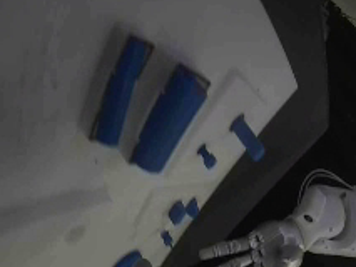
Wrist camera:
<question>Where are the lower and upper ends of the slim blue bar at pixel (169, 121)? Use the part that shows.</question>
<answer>(144, 169) and (197, 73)</answer>
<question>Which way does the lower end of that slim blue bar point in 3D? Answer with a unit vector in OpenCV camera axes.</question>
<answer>[-0.54, 0.79, 0.29]</answer>
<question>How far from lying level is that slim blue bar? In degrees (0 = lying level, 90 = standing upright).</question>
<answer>1 degree</answer>
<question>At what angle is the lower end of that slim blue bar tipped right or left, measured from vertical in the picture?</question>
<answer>29 degrees left</answer>
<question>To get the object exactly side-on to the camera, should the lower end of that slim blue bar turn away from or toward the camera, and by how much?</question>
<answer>Turn it 16 degrees toward the camera</answer>
